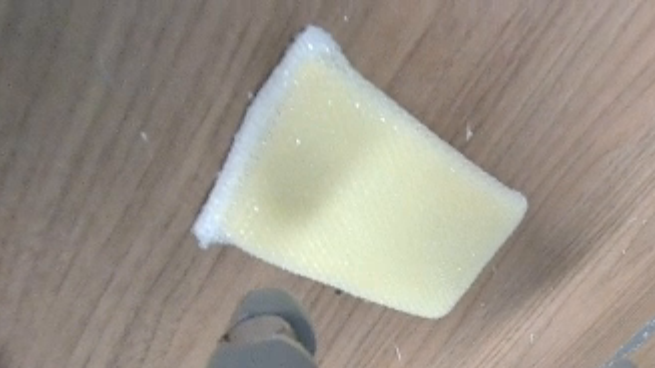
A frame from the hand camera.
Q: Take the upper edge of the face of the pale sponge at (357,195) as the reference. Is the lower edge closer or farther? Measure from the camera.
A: farther
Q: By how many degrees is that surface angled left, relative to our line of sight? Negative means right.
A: -8
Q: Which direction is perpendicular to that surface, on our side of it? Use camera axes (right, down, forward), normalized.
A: [0.09, 0.47, -0.88]
